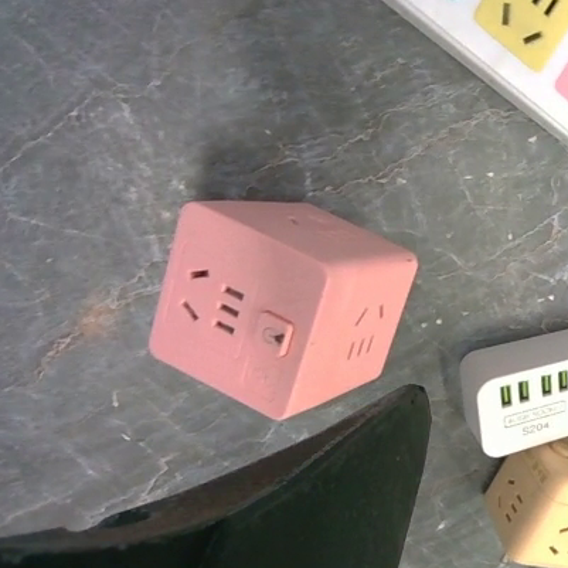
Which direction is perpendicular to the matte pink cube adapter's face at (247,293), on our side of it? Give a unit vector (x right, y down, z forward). (-0.63, 0.09, -0.77)
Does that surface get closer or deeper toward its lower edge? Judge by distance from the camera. Deeper
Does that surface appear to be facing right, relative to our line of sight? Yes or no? No
